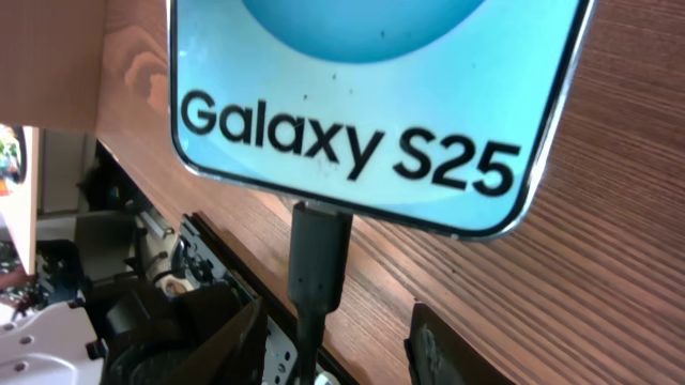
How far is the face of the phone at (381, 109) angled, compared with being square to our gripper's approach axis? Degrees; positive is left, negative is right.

17

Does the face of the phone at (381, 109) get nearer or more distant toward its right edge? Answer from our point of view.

Nearer.

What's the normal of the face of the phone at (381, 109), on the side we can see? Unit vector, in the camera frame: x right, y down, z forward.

(-0.29, 0.24, -0.93)

